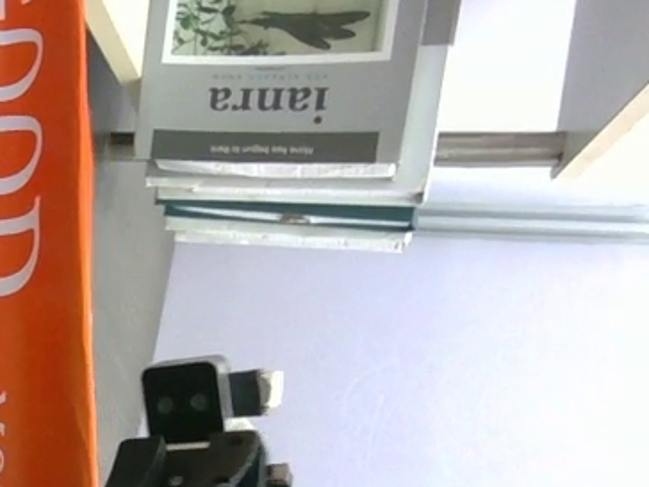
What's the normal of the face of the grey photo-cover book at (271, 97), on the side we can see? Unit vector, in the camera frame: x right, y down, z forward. [0.02, -0.17, -0.98]
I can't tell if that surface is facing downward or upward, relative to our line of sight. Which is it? upward
